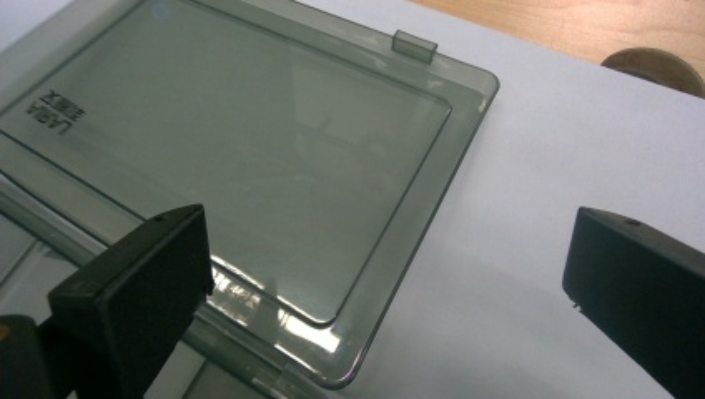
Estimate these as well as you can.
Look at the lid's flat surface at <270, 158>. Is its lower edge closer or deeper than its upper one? closer
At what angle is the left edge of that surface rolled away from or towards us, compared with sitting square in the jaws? away from us by 4°
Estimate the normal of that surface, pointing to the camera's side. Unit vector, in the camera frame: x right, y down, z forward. [-0.06, -0.34, -0.94]
